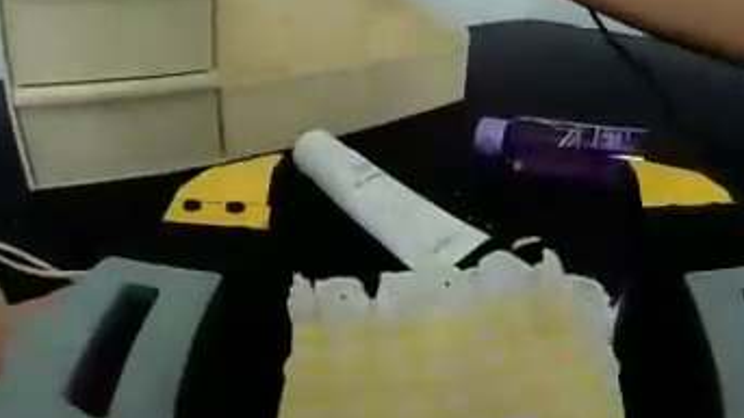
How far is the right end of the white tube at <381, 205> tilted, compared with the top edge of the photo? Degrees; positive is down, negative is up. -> 36
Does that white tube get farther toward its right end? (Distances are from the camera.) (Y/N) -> N
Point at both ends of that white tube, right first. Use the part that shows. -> <469, 264> and <298, 139>
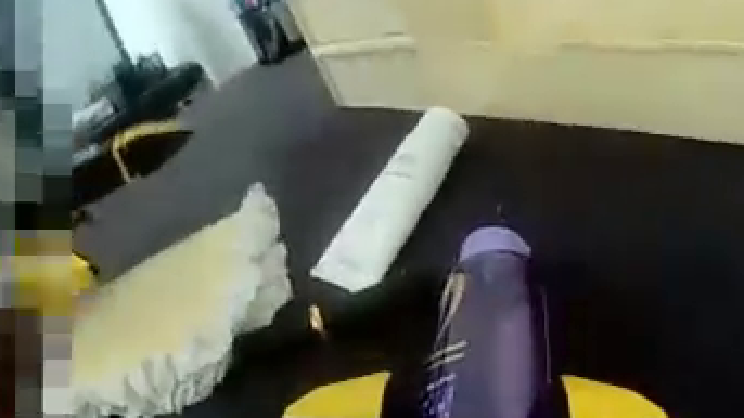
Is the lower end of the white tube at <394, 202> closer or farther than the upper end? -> closer
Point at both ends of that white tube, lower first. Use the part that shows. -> <334, 291> and <456, 114>
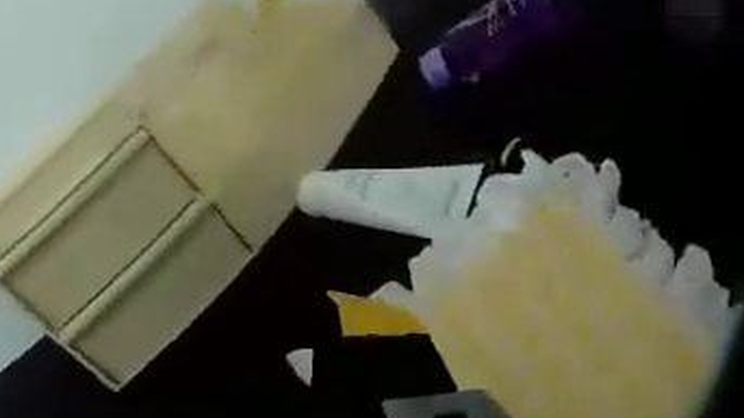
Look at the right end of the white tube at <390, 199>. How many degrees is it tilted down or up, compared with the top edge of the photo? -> 4 degrees down
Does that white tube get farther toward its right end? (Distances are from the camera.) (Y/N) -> N
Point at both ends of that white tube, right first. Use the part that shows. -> <478, 204> and <299, 191>
